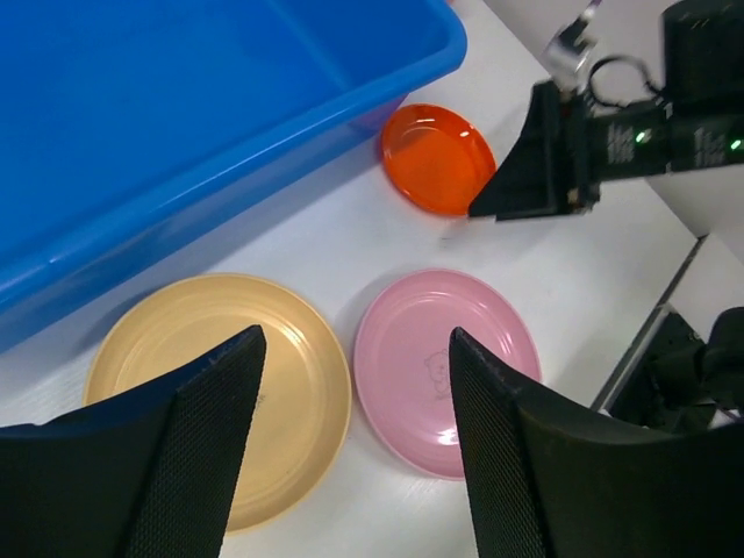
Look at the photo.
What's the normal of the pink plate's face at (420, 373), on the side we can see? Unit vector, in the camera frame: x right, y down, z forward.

x=0.34, y=-0.35, z=-0.87

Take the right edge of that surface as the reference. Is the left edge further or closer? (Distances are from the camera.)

Closer.

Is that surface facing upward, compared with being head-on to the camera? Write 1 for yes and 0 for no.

1

